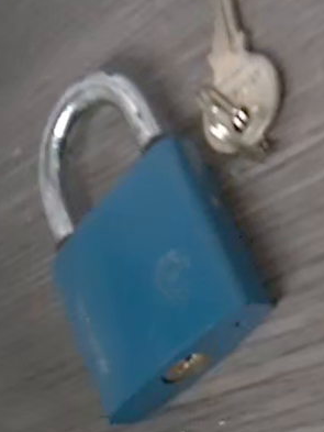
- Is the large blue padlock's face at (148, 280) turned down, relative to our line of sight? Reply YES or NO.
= NO
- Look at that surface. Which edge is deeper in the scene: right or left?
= The left edge.
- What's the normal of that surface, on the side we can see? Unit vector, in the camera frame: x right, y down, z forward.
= (-0.64, -0.19, -0.74)
